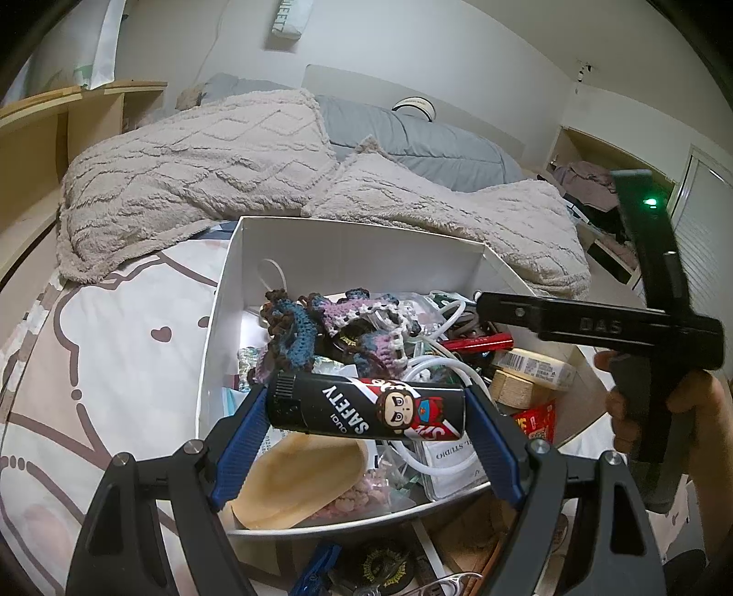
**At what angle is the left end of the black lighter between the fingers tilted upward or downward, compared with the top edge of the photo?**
Upward by 4°

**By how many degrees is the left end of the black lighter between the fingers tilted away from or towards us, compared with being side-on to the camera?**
0°

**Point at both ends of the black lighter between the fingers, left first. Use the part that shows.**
(265,398) and (466,414)

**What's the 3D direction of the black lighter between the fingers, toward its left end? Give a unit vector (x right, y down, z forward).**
[-1.00, -0.07, 0.03]

